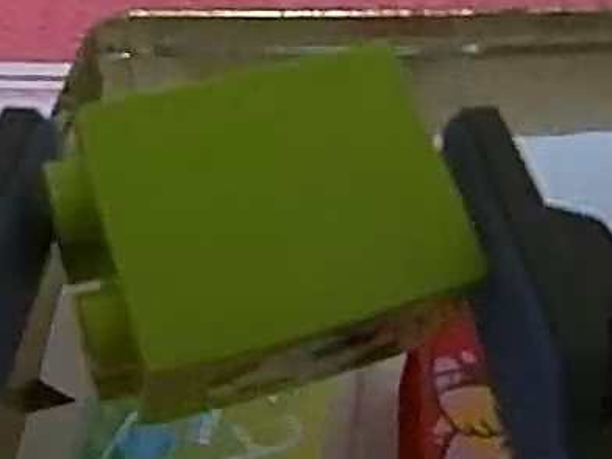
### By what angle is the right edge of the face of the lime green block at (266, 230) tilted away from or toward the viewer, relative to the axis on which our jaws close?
3° away from the viewer

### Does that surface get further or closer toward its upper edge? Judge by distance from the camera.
Further

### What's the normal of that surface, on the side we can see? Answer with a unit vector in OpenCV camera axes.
x=0.11, y=-0.38, z=-0.92

